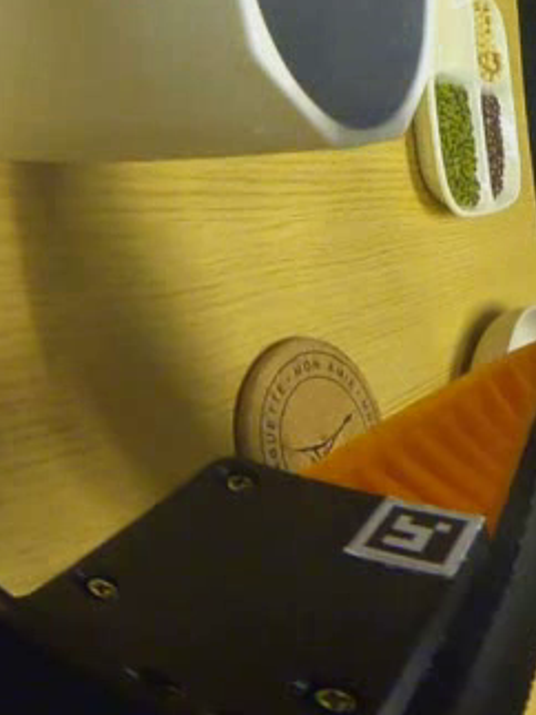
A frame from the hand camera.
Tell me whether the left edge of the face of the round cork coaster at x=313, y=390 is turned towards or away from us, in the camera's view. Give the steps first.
Normal (right, down, forward): (0.77, -0.09, -0.63)
Result: towards
